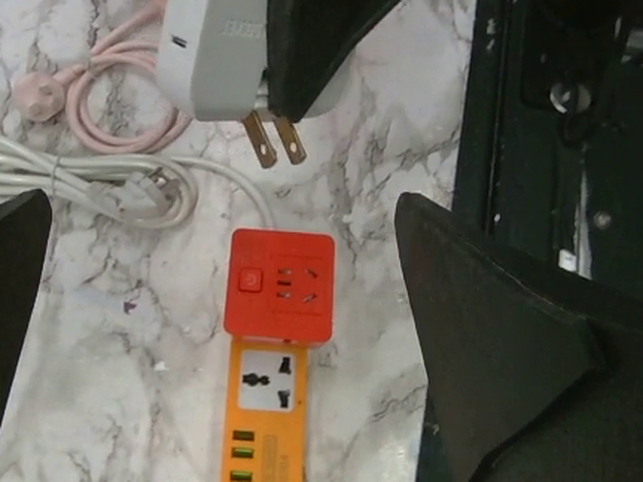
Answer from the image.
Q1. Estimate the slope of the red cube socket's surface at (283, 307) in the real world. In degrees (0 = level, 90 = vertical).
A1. 1°

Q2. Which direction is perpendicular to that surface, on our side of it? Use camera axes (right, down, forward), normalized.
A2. (0.09, -0.22, -0.97)

